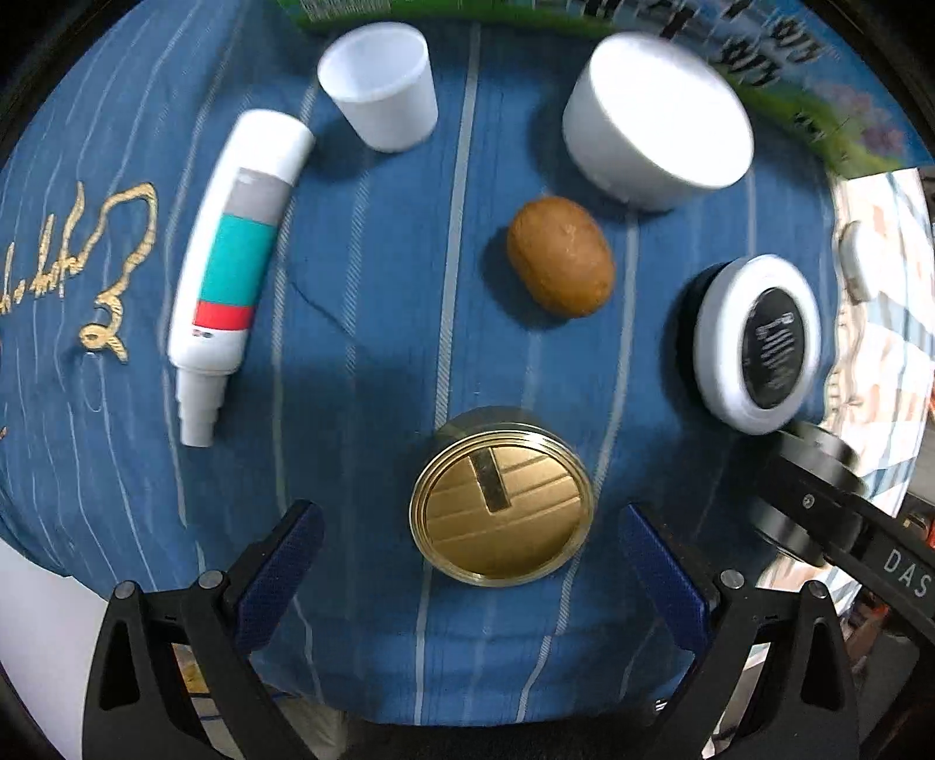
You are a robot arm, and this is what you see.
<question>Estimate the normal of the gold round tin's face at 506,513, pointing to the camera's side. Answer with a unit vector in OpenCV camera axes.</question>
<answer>(0.02, 0.15, -0.99)</answer>
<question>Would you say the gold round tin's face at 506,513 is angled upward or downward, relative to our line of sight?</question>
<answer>down</answer>
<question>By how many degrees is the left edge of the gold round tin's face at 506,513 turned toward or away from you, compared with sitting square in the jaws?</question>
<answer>toward by 1 degree</answer>
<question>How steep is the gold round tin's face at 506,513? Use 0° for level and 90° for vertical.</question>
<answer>2 degrees</answer>
